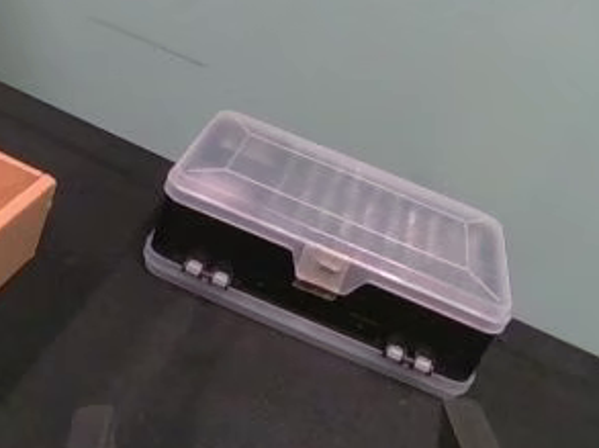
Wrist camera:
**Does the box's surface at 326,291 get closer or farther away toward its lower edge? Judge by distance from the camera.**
Farther away

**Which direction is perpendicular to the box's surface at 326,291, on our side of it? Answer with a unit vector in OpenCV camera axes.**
x=-0.17, y=0.49, z=-0.86

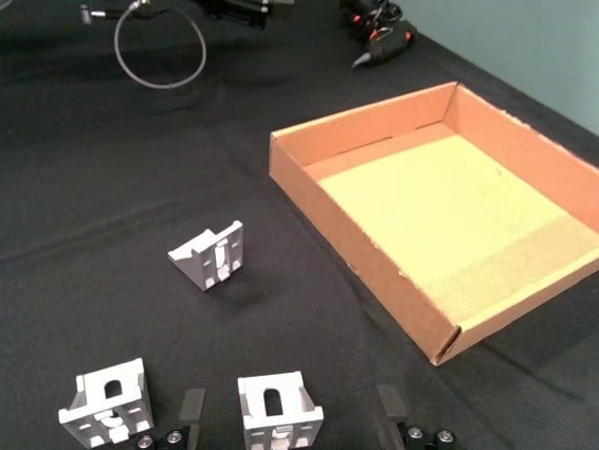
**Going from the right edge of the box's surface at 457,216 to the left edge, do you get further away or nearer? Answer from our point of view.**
Nearer

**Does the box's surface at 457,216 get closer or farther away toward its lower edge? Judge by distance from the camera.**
Closer

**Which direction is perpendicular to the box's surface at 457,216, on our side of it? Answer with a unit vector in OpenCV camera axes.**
x=0.12, y=-0.69, z=-0.71

